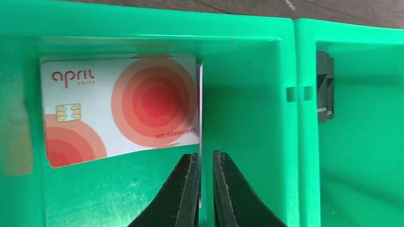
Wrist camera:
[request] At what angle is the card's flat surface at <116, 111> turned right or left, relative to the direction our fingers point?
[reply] Right by 31°.
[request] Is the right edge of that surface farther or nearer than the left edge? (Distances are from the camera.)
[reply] Farther.
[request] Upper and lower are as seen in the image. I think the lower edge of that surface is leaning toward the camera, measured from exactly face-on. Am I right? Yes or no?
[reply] No.
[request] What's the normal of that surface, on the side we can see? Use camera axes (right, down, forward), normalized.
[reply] [0.47, 0.16, -0.87]
